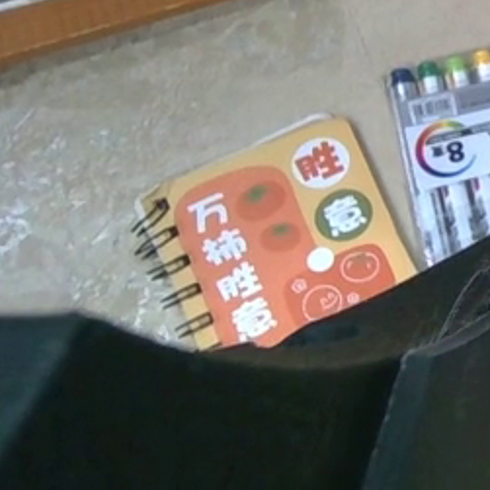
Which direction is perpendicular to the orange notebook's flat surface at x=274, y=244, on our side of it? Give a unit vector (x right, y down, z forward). [-0.22, -0.16, -0.96]
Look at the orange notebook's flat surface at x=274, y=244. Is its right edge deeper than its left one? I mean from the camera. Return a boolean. False
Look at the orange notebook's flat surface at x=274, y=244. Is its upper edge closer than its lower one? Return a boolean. False
